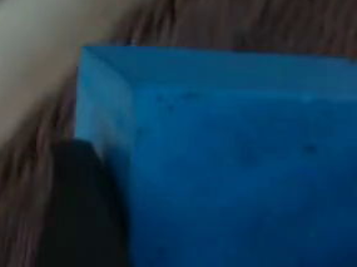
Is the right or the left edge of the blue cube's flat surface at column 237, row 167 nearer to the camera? the left edge
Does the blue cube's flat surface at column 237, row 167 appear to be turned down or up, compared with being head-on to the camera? down
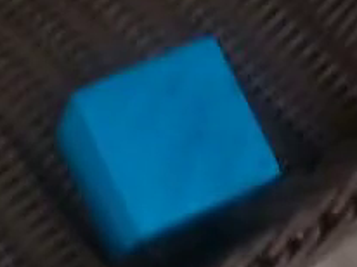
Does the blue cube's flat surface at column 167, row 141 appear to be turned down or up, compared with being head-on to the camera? up
